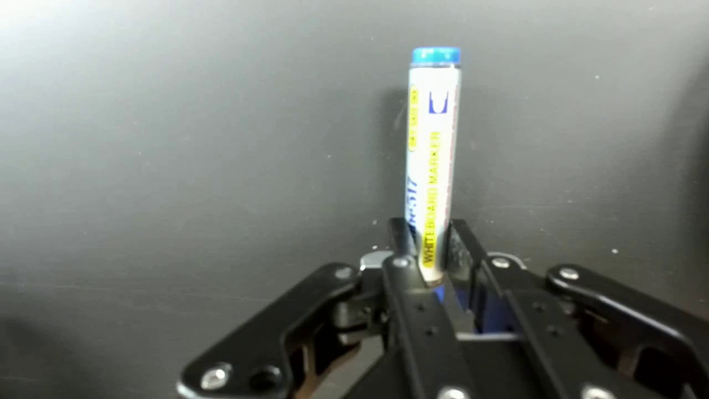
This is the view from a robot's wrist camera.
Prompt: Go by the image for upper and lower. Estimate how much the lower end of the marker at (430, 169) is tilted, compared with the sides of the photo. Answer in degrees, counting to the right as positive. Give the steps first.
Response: Ends: lower (428, 286); upper (432, 47)
Result: -1

